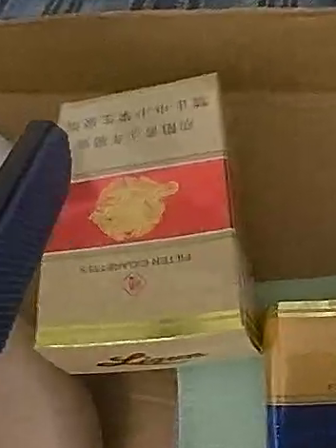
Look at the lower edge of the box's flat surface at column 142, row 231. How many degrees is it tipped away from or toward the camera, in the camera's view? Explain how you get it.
Normal (right, down, forward): (-0.31, -0.46, -0.83)
Result: 29° toward the camera
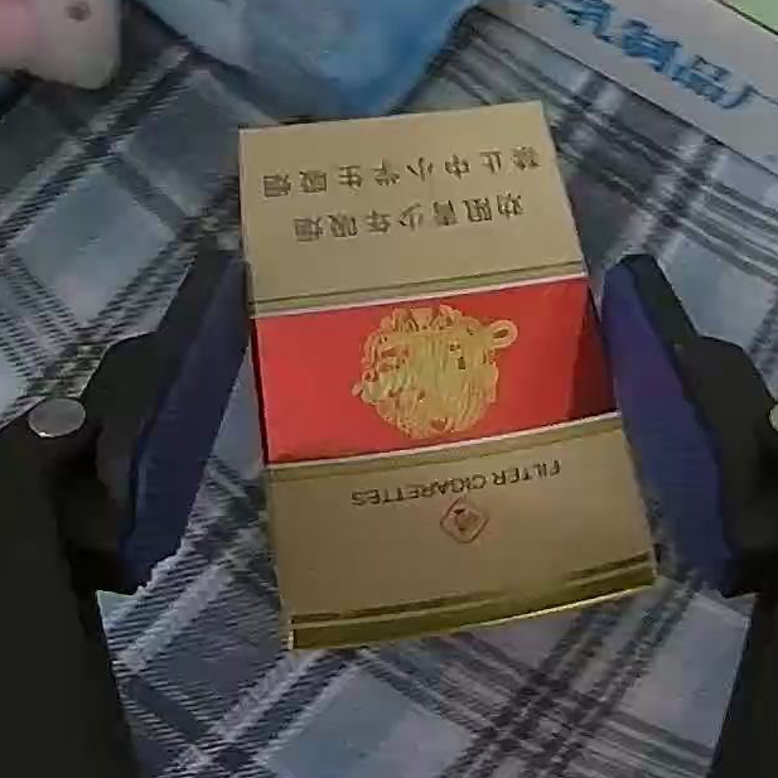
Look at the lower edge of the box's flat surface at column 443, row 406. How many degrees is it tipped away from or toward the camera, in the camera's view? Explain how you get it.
Normal (right, down, forward): (0.03, -0.12, -0.99)
Result: 5° toward the camera
